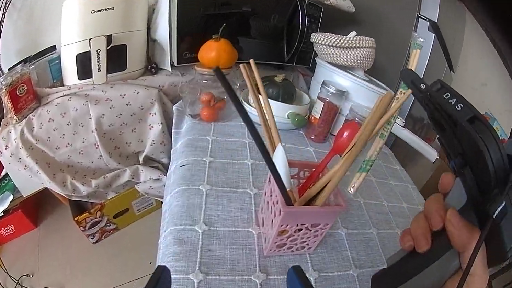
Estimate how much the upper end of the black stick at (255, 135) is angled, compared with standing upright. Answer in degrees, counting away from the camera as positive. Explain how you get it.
Ends: upper (215, 67); lower (290, 206)
Axis, lower to upper (right, down, forward): (-0.36, -0.68, -0.64)
Up: (0.17, -0.83, -0.54)
Result: -17
